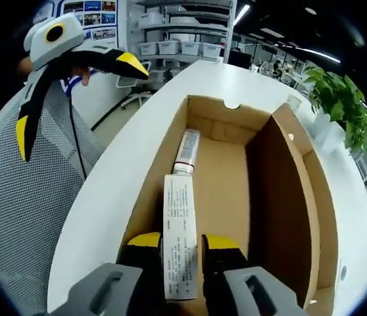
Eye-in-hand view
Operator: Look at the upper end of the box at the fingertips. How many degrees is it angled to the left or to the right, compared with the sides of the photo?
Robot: 1 deg left
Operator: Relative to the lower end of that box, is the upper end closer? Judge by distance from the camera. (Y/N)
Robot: N
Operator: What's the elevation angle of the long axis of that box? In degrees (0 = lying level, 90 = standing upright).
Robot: 4 deg
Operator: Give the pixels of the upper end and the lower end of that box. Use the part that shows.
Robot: column 179, row 174 and column 180, row 299
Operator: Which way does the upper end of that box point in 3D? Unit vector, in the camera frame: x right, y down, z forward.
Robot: x=-0.02, y=-0.70, z=0.72
